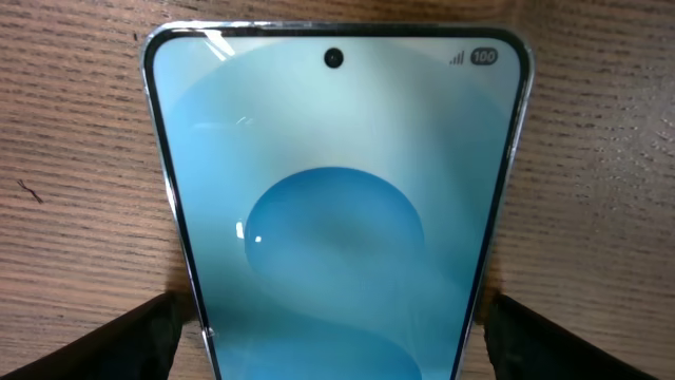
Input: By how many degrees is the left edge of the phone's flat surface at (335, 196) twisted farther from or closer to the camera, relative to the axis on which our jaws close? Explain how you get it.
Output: Normal (right, down, forward): [0.02, 0.41, -0.91]
Line between the fingertips: [1.00, 0.01, 0.00]
Result: 1 degree closer
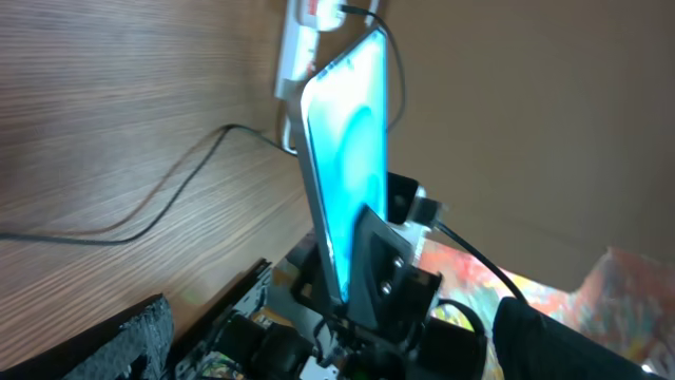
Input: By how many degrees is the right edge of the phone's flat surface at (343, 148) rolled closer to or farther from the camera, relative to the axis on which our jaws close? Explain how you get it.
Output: Normal (right, down, forward): [0.84, 0.29, -0.46]
Line between the fingertips: [1.00, 0.01, 0.00]
Result: 57 degrees farther
